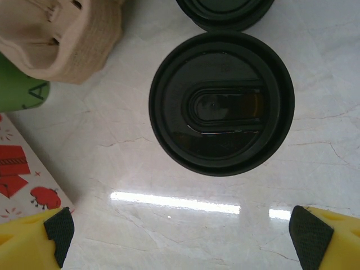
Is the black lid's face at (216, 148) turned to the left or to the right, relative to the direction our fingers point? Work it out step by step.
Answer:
Normal (right, down, forward): [-0.25, 0.13, -0.96]
Fingers: [-0.01, -0.44, 0.90]
Result: to the left
